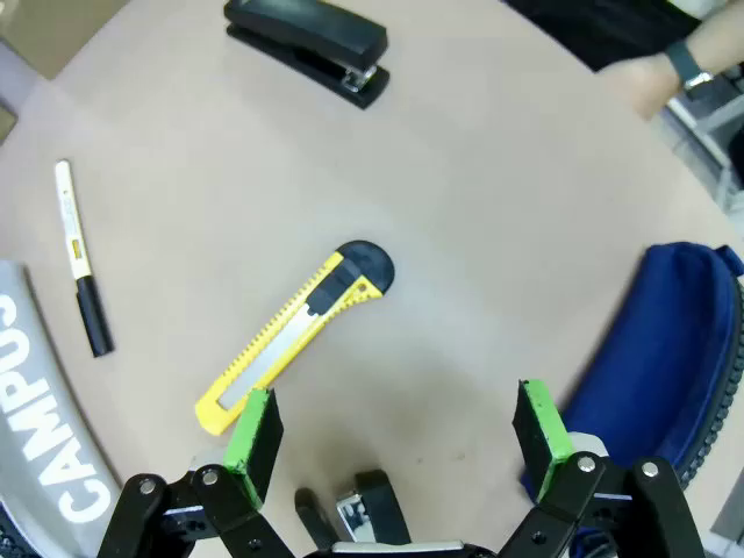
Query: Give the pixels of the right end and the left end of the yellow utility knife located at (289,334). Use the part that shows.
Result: (381,248) and (198,421)
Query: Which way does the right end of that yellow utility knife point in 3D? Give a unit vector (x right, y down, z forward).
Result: x=0.73, y=-0.68, z=0.08
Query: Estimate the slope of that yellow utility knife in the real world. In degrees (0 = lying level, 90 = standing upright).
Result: 4°
